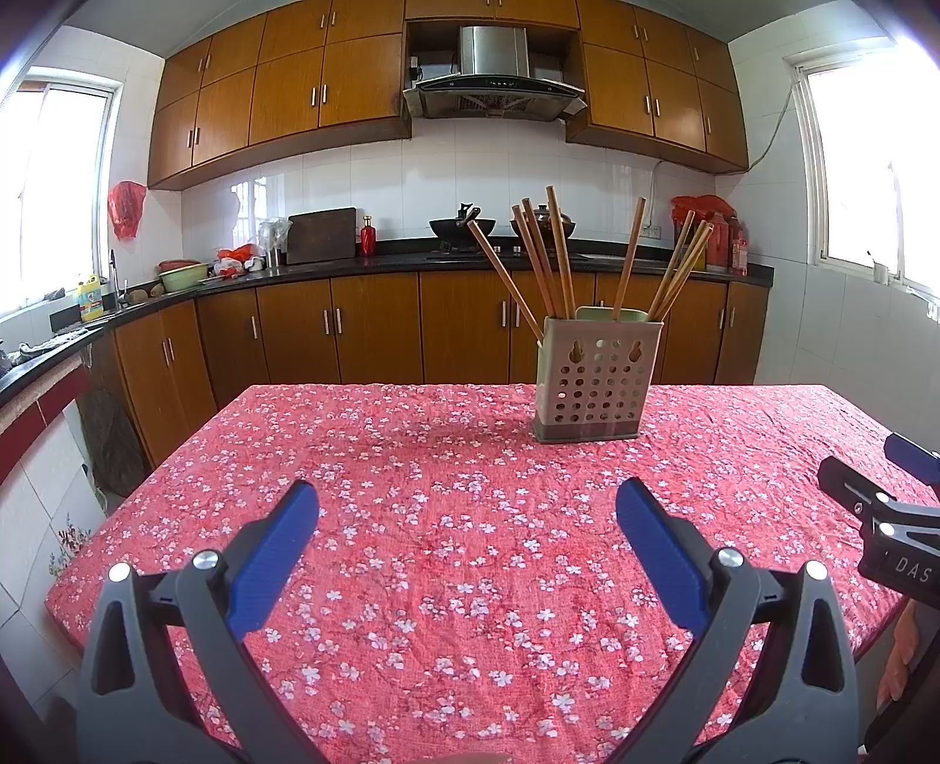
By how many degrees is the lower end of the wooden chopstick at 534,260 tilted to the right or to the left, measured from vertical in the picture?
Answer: 18° right
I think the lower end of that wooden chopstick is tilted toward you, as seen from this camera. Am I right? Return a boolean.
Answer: false
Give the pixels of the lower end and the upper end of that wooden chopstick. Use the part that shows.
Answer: 552,317 and 515,205
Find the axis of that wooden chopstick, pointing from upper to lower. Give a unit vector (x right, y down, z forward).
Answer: x=0.37, y=0.68, z=0.63
